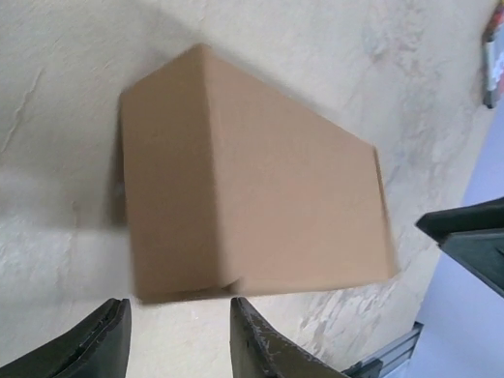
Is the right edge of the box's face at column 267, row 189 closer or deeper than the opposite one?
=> Deeper
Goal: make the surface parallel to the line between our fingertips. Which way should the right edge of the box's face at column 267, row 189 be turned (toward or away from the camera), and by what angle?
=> Turn it toward the camera by 47 degrees
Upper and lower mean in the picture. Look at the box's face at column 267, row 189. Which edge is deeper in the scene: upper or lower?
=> Upper
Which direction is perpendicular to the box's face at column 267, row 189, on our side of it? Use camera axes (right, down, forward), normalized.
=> x=0.81, y=-0.22, z=-0.54
